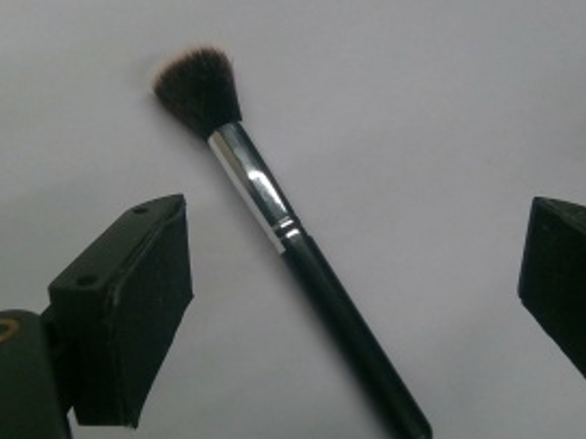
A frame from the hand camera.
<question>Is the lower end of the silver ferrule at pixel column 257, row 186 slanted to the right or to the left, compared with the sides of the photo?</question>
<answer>right</answer>
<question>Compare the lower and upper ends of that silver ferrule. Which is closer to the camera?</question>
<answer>lower</answer>
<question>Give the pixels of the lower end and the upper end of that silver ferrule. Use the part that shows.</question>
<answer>column 294, row 244 and column 220, row 127</answer>
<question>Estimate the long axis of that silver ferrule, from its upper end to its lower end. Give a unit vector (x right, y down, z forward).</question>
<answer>x=0.53, y=0.83, z=-0.16</answer>
